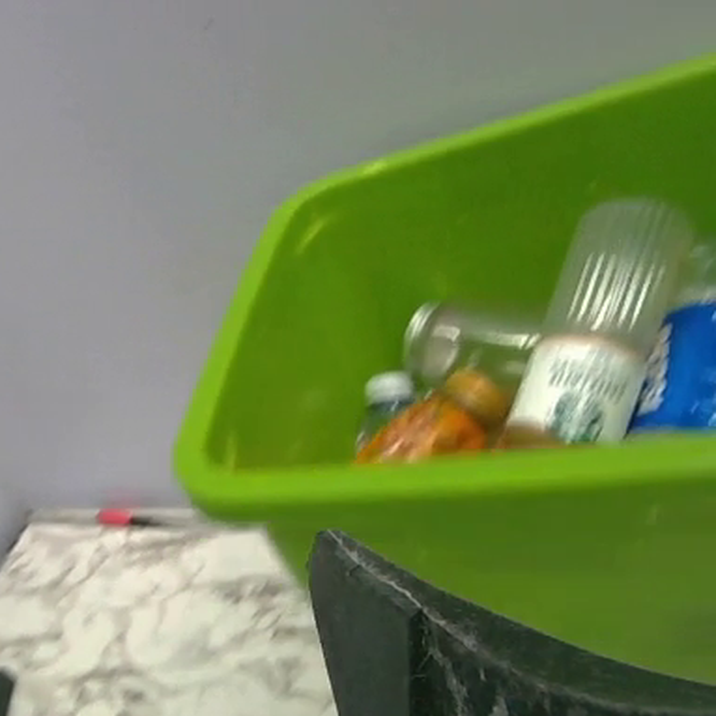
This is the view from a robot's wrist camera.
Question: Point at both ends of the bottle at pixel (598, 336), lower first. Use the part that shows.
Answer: (555, 461) and (645, 199)

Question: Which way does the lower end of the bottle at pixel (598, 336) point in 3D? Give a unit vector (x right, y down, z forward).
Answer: x=-0.33, y=0.86, z=-0.39

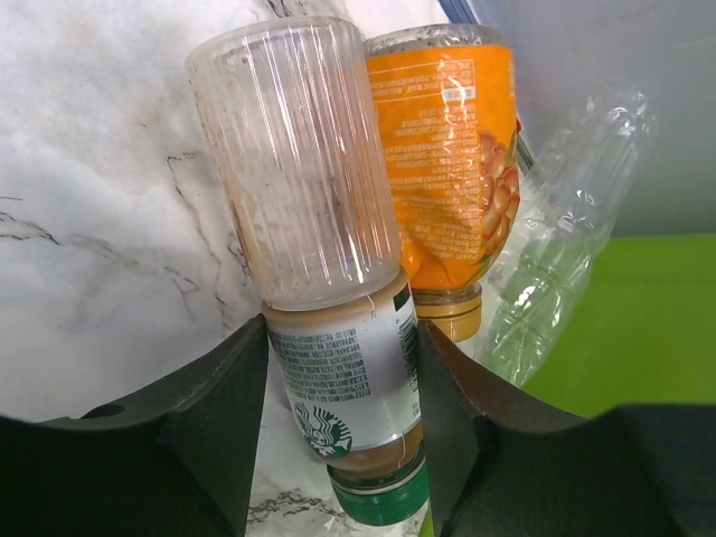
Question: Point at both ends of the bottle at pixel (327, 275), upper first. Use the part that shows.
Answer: (267, 22) and (387, 524)

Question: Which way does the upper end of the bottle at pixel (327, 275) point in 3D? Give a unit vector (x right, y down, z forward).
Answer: x=-0.20, y=-0.93, z=-0.32

